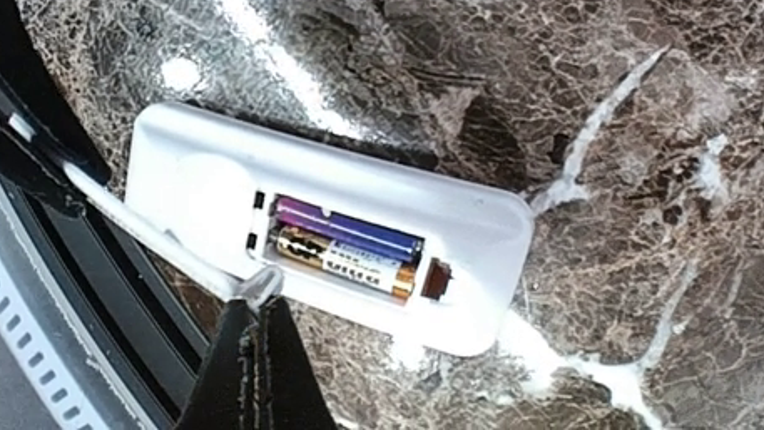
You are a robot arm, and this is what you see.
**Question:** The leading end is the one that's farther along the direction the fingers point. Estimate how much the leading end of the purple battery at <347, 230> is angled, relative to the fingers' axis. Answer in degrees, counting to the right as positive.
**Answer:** -58

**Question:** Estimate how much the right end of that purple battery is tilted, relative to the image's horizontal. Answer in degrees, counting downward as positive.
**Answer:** 18

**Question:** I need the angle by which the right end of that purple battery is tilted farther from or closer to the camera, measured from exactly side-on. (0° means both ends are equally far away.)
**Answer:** Closer to the camera by 17°.

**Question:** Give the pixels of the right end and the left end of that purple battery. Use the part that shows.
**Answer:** <419, 252> and <275, 205>

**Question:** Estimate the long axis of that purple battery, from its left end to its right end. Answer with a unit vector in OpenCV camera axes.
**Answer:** (0.93, 0.29, -0.24)

